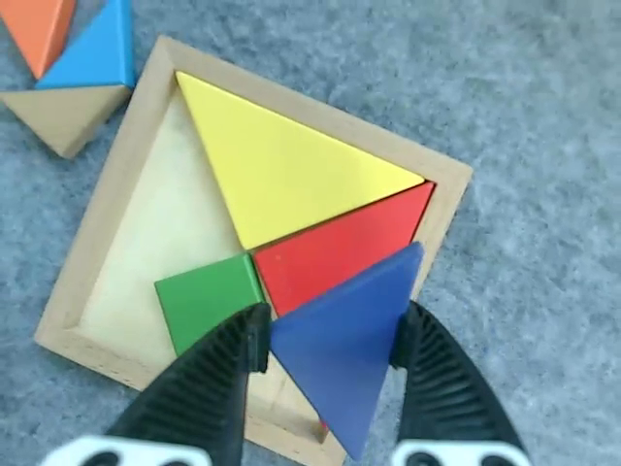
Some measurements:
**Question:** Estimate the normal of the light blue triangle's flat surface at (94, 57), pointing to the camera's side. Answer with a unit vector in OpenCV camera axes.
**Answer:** [-0.04, 0.02, -1.00]

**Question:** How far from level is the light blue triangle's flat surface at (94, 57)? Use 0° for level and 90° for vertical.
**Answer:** 2°

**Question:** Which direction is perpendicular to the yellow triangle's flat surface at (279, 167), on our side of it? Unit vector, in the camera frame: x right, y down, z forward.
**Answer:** [-0.06, -0.01, -1.00]

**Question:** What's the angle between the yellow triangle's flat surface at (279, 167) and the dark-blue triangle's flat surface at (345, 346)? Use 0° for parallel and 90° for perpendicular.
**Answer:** 24°

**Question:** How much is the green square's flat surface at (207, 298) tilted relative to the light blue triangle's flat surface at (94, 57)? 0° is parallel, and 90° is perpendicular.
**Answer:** 2°

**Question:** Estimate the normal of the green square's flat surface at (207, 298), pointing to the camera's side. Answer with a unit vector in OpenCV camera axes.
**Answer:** [-0.07, 0.00, -1.00]

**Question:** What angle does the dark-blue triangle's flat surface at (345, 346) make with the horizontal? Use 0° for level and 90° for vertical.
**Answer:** 24°

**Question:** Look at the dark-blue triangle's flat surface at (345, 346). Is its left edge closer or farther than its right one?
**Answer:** closer

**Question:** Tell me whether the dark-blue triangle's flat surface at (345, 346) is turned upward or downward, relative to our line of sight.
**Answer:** down

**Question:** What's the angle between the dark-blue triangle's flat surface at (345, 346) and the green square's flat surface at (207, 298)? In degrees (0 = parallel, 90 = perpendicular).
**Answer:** 24°

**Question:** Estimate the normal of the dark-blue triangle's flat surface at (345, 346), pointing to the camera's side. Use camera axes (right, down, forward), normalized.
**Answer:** [0.09, 0.38, -0.92]

